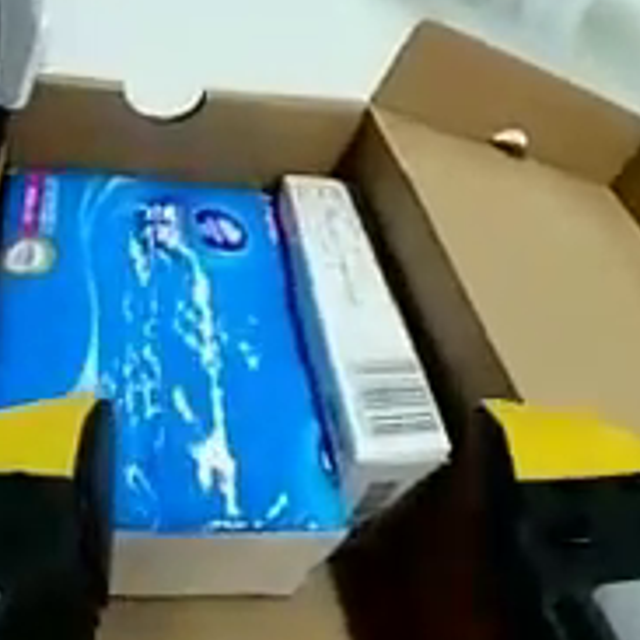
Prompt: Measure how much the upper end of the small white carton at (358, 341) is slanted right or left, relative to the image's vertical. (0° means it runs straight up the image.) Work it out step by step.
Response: Ends: upper (300, 172); lower (415, 507)
Result: left by 19 degrees

